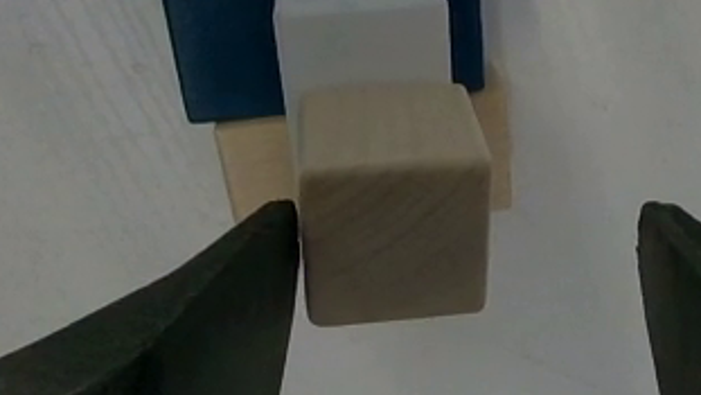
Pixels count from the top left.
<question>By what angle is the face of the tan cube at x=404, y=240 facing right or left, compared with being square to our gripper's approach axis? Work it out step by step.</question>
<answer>Normal (right, down, forward): (0.04, 0.42, -0.91)
Fingers: (0.09, -0.84, 0.54)
Result: 12 deg right</answer>
